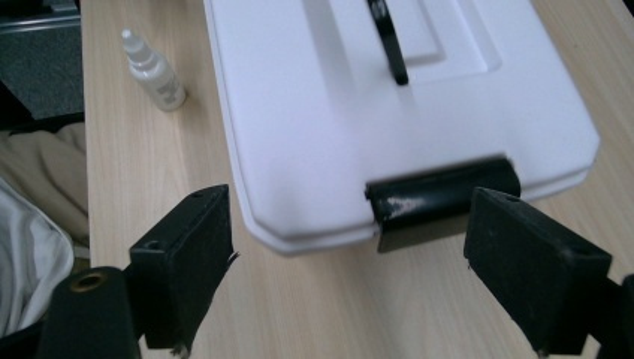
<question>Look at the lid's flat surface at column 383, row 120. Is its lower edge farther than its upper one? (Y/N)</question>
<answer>N</answer>
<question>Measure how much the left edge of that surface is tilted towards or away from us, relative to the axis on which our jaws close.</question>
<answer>3° towards</answer>
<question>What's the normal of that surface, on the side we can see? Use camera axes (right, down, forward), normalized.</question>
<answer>(0.06, -0.29, -0.95)</answer>
